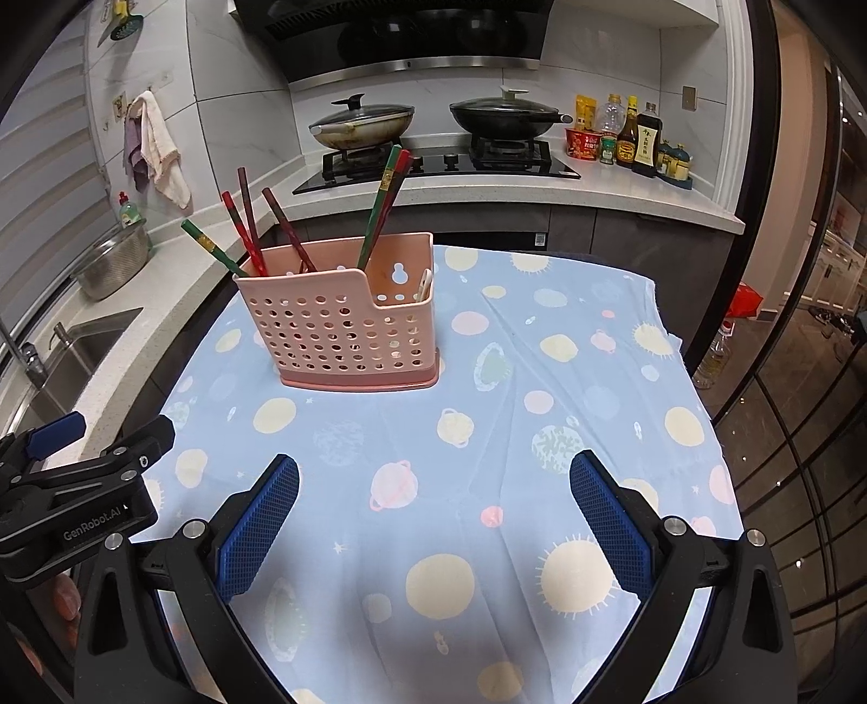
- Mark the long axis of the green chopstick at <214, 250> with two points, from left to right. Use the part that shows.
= <182, 221> and <246, 278>
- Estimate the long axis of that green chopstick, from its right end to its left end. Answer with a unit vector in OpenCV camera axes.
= (-0.34, -0.44, -0.83)
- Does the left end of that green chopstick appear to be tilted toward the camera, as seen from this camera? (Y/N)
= Y
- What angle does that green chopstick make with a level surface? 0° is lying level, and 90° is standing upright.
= 66 degrees
